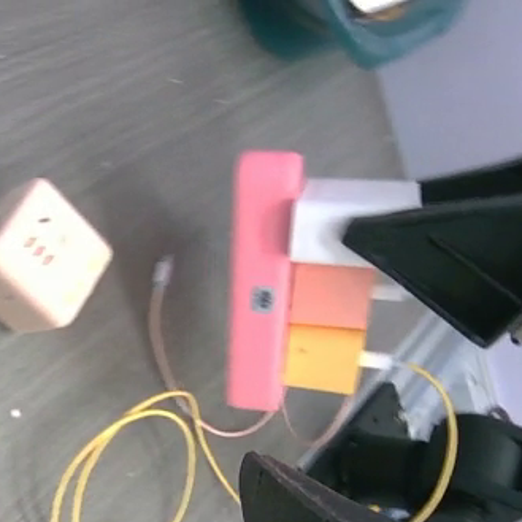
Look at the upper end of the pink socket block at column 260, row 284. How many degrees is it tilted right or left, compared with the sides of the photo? 4° right.
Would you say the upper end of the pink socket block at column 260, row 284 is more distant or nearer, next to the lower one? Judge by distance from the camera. Nearer.
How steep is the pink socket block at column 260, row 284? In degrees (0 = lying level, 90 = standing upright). 22°.
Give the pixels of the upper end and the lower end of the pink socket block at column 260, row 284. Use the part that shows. column 269, row 151 and column 251, row 409
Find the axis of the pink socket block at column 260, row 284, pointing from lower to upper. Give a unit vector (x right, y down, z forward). [0.04, -0.94, -0.34]
